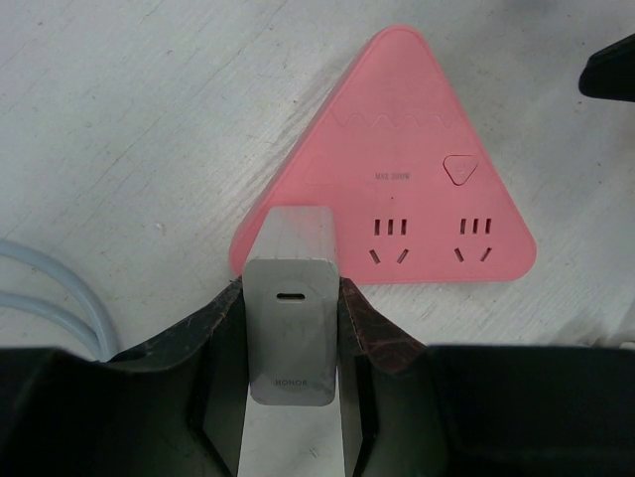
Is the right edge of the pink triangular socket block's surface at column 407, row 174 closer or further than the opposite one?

further

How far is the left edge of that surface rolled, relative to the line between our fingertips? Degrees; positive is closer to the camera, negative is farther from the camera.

6

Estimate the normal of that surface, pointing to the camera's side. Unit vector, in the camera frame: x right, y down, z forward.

[0.12, 0.23, -0.97]

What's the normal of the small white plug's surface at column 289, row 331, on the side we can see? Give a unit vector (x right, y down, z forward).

[-0.04, 0.29, -0.96]

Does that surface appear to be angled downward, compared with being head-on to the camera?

yes

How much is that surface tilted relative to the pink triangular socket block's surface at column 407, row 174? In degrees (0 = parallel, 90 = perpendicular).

10°

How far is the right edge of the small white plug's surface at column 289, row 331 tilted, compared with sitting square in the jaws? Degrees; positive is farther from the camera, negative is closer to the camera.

-3

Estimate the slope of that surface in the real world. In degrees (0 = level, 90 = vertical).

17°

